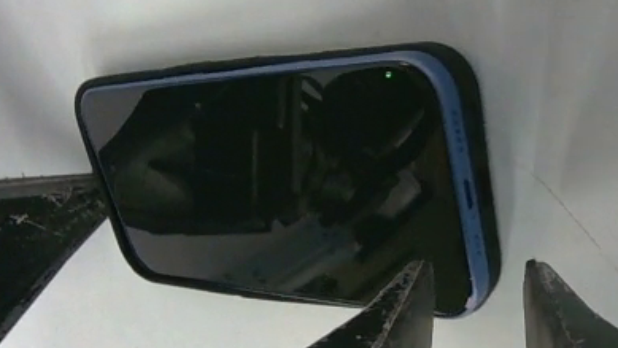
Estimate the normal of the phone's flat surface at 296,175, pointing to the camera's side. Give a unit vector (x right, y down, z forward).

x=-0.63, y=0.29, z=-0.72

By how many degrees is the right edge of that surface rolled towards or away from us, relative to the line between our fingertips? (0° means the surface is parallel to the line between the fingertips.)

25° towards us.

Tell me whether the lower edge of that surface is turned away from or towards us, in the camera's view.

Away from us.

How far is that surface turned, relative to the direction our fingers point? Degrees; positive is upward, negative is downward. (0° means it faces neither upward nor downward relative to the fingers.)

30

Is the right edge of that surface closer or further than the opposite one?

Closer.

